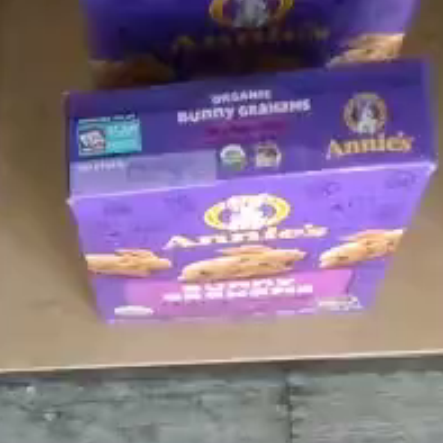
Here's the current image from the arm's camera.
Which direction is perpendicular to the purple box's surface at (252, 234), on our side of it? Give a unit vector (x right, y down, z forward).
x=0.08, y=0.94, z=-0.34

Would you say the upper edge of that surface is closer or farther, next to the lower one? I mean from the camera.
closer

